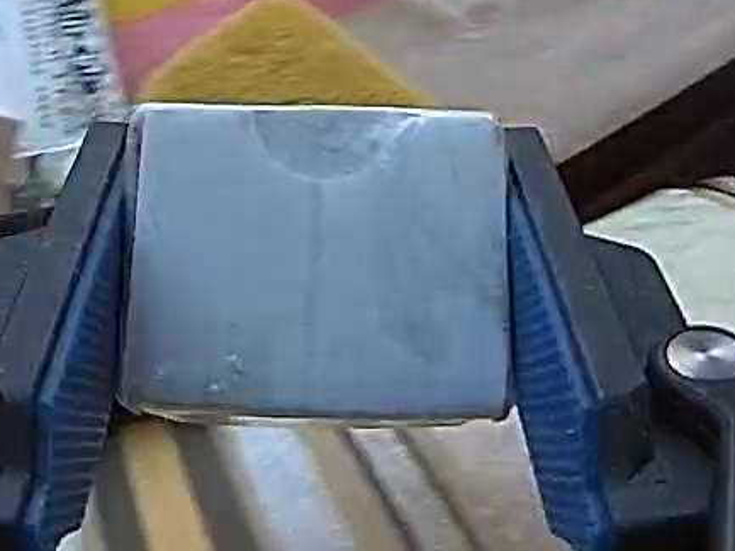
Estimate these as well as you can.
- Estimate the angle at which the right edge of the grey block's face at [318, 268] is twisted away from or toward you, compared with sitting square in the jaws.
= 1° toward
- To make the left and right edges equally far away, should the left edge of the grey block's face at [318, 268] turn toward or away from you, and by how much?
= turn it 1° away from me
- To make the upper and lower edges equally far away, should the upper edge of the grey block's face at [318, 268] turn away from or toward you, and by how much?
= turn it 7° toward me
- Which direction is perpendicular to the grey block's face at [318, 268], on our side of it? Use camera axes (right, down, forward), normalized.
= x=0.05, y=-0.12, z=-0.99
